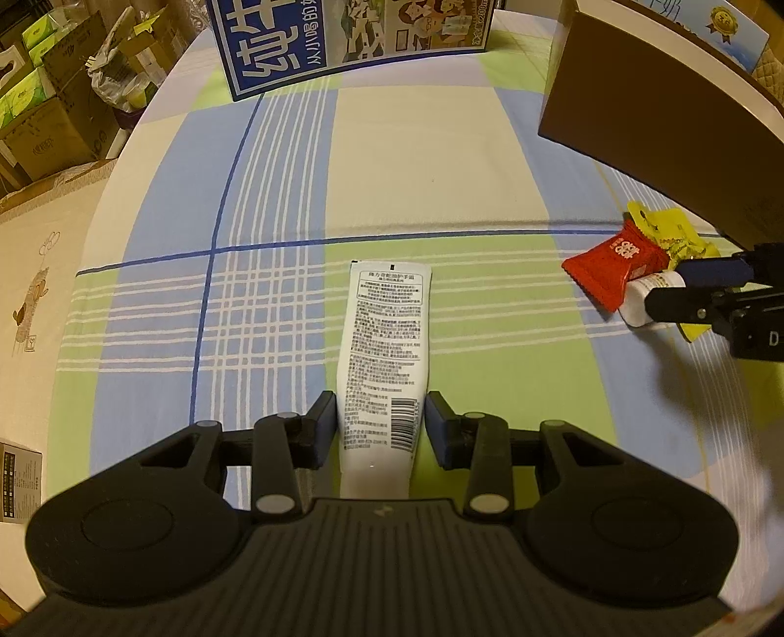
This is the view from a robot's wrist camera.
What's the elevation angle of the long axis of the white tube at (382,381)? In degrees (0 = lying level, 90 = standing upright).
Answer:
6°.
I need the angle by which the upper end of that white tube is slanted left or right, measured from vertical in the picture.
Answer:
5° right.
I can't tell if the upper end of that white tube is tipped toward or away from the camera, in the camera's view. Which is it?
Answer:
Away from the camera.
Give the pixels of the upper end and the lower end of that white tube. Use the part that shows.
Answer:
(393,260) and (371,500)
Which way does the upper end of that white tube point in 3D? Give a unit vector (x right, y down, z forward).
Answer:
[0.08, -0.87, 0.49]
